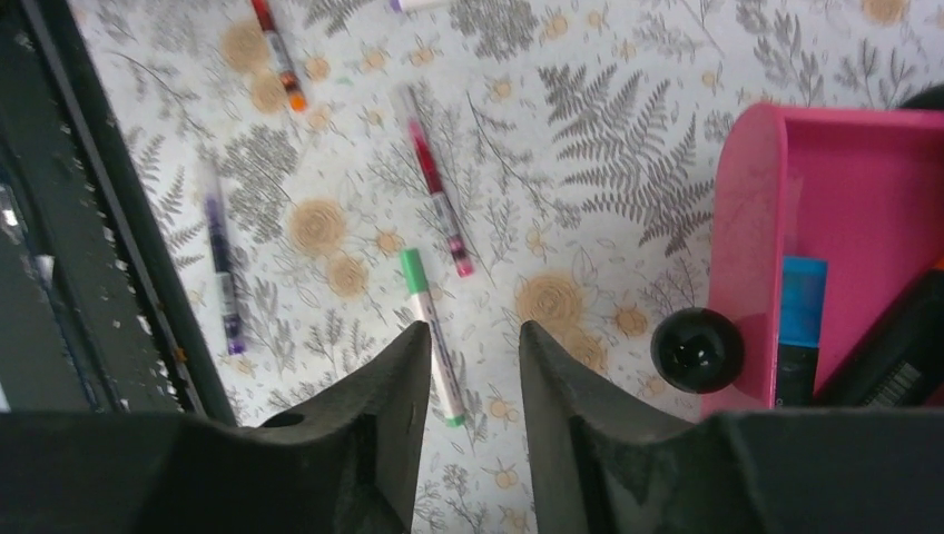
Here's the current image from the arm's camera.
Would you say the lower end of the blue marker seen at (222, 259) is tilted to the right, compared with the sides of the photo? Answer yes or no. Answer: yes
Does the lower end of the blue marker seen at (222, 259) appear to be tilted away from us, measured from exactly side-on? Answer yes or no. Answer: no
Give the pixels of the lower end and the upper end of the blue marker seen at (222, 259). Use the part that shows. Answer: (236, 354) and (208, 161)
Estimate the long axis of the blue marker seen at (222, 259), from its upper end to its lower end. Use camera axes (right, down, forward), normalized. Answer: x=0.19, y=0.98, z=-0.10
